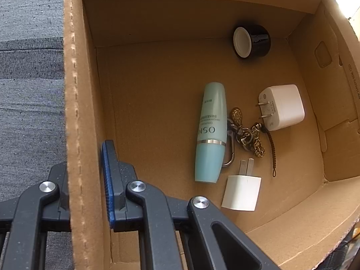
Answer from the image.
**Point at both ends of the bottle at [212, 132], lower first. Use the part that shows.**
[205, 182] and [215, 82]

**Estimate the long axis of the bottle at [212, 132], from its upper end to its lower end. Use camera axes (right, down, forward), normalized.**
[-0.14, 0.96, -0.24]

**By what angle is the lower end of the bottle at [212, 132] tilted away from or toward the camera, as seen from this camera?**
toward by 16°

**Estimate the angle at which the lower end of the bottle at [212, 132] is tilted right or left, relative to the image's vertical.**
left by 6°

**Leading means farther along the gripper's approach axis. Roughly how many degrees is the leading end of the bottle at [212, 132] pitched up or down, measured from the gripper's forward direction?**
up by 55°

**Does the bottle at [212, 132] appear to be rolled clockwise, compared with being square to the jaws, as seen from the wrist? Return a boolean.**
true

